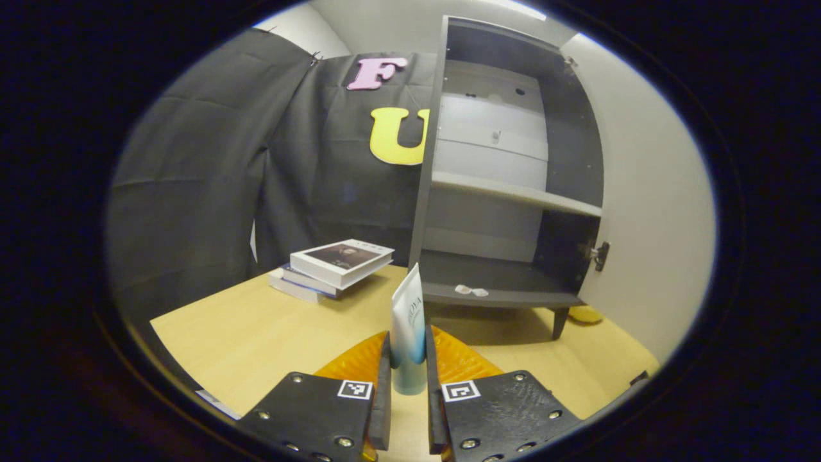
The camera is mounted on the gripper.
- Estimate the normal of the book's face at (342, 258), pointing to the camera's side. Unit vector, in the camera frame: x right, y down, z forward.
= (0.19, -0.97, -0.17)
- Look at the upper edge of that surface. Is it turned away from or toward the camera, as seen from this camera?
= away
